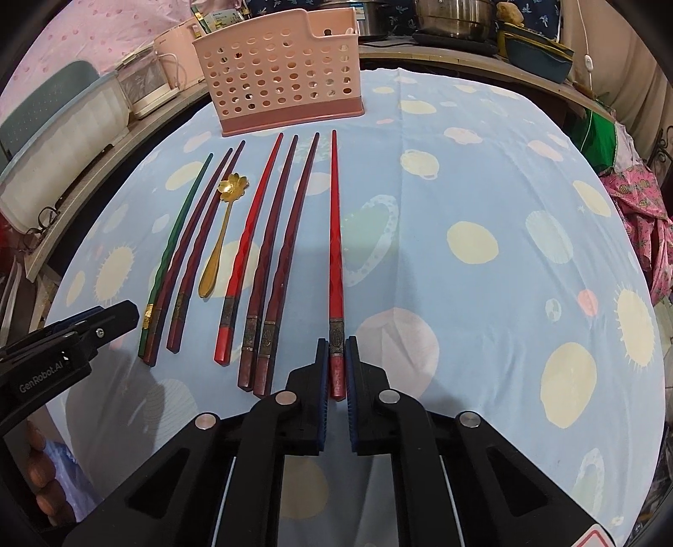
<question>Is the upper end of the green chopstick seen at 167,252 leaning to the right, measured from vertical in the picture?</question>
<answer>Yes.</answer>
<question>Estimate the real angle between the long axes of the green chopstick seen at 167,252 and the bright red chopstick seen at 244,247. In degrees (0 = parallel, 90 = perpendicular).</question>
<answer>5 deg.</answer>
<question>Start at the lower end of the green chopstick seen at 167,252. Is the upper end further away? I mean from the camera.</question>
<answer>Yes.</answer>
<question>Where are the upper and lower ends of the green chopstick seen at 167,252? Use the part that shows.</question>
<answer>213,154 and 140,357</answer>
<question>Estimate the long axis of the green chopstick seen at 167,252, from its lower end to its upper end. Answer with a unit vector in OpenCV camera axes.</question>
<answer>(-0.08, -0.82, 0.57)</answer>
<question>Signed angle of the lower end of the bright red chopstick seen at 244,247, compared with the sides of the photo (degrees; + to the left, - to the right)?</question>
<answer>15</answer>
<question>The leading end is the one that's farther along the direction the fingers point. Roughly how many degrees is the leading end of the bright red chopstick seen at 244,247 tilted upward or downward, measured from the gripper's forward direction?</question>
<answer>44 deg up.</answer>
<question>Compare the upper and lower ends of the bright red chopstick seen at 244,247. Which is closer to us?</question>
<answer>Lower.</answer>
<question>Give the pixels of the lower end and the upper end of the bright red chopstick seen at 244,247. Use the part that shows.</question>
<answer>220,364 and 282,133</answer>
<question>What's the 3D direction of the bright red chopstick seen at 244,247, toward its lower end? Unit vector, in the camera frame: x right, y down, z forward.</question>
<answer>(0.00, 0.84, -0.55)</answer>
